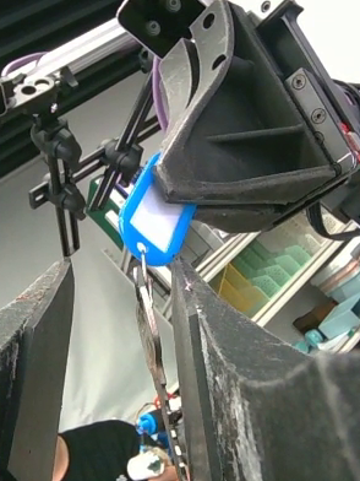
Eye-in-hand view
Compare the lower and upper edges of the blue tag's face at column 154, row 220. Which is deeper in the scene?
Upper

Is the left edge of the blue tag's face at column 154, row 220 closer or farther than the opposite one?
Closer

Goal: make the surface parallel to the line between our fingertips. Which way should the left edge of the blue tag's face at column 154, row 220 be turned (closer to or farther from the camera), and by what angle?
Turn it farther from the camera by 34°

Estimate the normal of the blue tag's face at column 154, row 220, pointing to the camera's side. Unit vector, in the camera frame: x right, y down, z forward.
x=0.61, y=-0.40, z=-0.68

